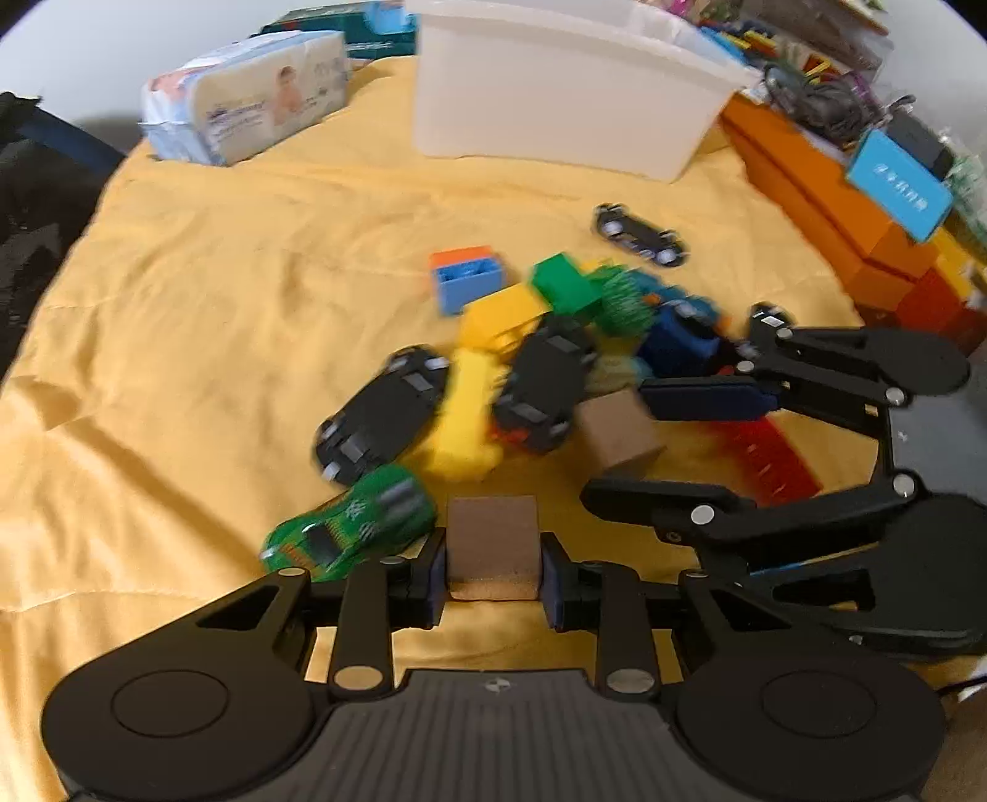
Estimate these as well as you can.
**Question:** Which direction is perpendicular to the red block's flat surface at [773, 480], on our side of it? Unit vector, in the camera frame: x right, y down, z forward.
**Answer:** [-0.58, 0.11, -0.81]

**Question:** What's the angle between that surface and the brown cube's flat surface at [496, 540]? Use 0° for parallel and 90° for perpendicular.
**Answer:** 58°

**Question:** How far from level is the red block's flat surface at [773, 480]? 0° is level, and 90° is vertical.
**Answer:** 60°

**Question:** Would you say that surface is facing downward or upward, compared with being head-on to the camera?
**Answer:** downward

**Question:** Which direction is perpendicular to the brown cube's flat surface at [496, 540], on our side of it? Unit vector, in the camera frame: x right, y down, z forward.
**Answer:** [-0.02, -0.67, -0.74]

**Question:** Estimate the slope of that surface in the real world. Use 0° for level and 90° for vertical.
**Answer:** 14°

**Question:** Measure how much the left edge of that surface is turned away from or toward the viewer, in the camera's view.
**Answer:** 1° away from the viewer

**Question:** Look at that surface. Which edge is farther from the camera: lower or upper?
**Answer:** the upper edge

